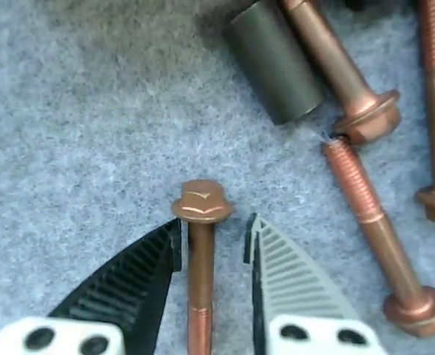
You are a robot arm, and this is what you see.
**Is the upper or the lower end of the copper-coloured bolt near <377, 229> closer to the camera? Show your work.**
Ends: lower <427, 336>; upper <333, 139>
Axis, upper to lower (right, down, forward): (0.47, 0.87, 0.14)
Result: Upper.

